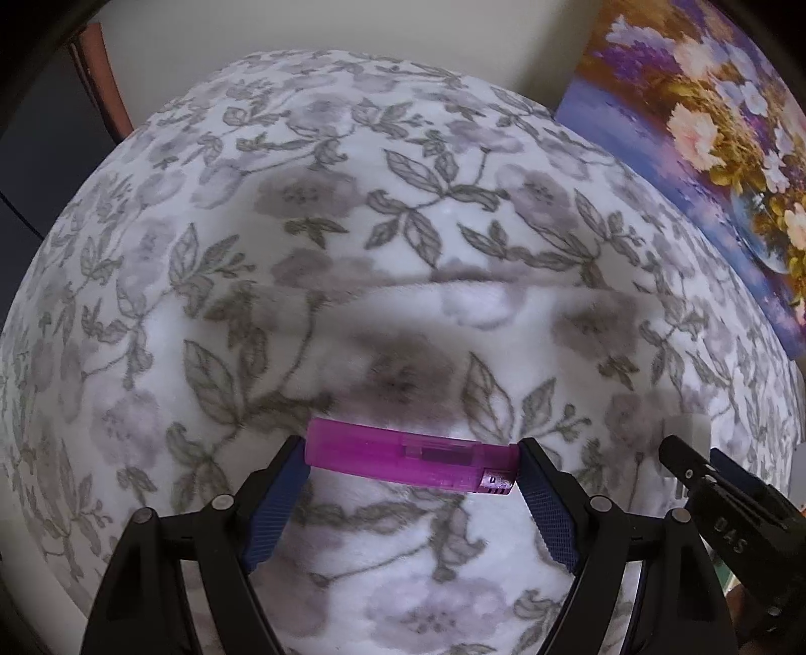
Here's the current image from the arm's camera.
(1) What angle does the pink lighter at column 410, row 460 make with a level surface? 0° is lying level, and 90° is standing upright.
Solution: 5 deg
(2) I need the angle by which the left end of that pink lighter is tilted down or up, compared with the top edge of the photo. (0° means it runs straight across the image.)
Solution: 9 deg up
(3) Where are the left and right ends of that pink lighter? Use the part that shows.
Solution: column 304, row 440 and column 517, row 472
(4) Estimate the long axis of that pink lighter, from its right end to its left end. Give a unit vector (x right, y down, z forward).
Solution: [-0.99, -0.15, 0.06]
